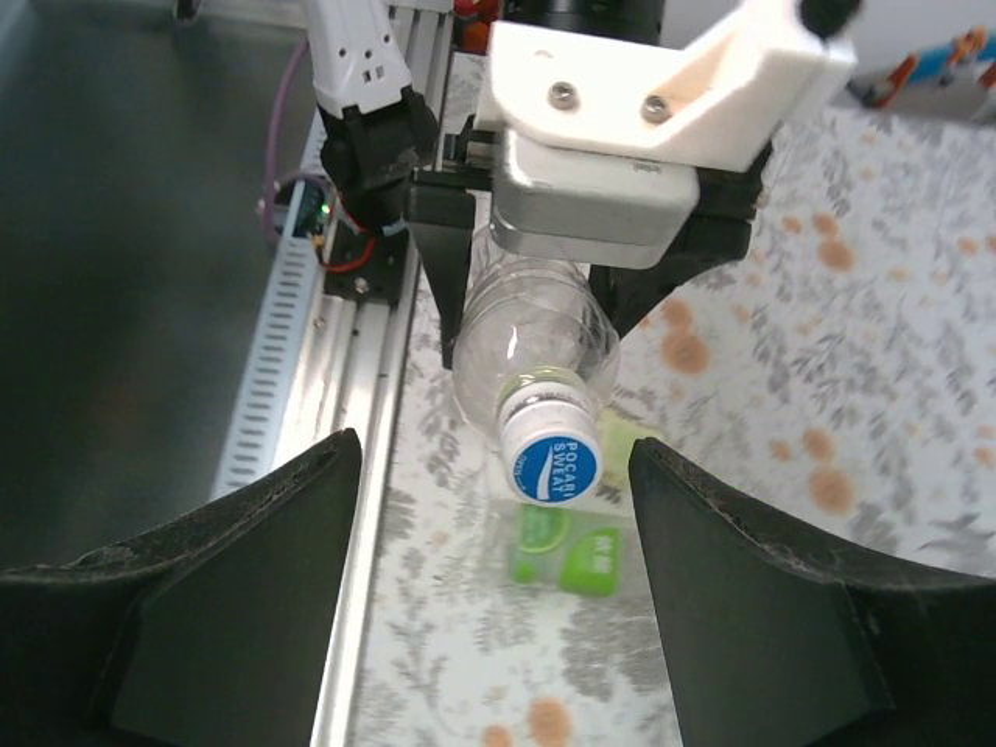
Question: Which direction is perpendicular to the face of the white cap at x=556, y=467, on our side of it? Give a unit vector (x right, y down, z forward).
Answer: (0.08, 0.50, -0.86)

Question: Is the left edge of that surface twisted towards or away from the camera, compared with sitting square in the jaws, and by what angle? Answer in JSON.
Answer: {"direction": "towards", "degrees": 5}

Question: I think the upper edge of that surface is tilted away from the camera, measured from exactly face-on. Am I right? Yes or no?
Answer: no

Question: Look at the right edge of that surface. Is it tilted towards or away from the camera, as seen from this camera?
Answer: away

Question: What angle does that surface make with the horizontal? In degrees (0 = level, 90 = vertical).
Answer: 55°

